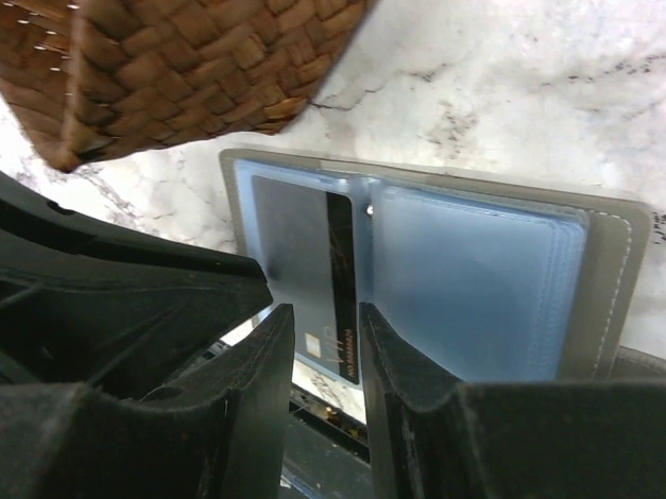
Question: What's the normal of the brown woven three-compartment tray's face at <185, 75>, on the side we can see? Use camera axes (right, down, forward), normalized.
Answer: (0.56, 0.82, -0.11)

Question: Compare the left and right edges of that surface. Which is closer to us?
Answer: The left edge

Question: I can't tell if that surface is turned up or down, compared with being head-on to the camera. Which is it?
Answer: Down

